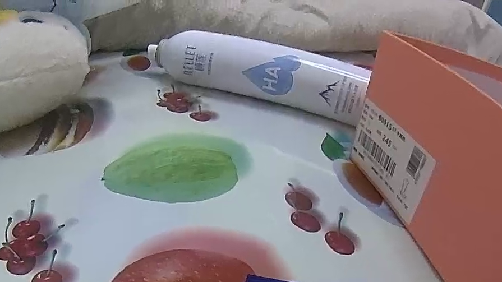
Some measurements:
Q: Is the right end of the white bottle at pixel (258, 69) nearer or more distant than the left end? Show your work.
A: Ends: right (365, 101); left (148, 50)
Axis, left to right (right, down, forward): [0.94, 0.27, -0.19]
Result: Nearer
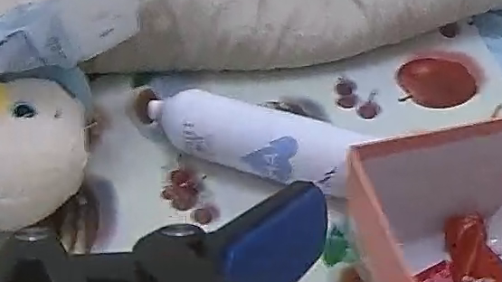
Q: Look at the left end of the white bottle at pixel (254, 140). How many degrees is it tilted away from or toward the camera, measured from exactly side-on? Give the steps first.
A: Ends: left (148, 106); right (362, 170)
Axis, right to left (right, down, forward): [-0.90, -0.25, 0.37]
Result: Away by 22°
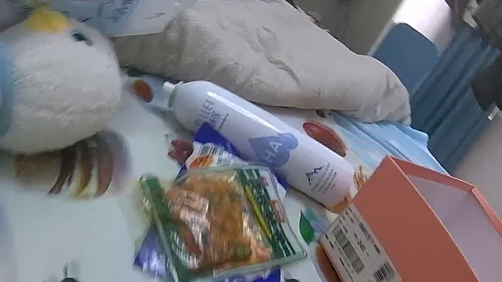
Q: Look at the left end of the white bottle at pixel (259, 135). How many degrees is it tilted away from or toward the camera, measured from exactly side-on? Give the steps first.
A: Ends: left (164, 84); right (349, 193)
Axis, right to left (right, down, forward): [-0.86, -0.50, -0.10]
Result: Toward by 7°
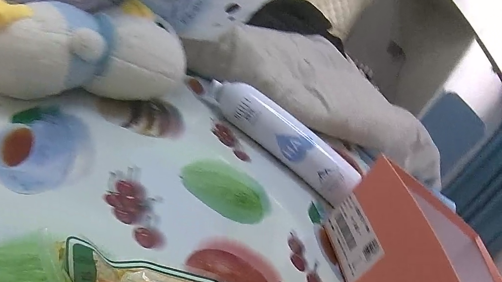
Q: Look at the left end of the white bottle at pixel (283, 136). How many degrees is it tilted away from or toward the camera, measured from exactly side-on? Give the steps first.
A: Ends: left (211, 84); right (350, 194)
Axis, right to left (right, down, forward): [-0.80, -0.59, 0.08]
Result: Away by 1°
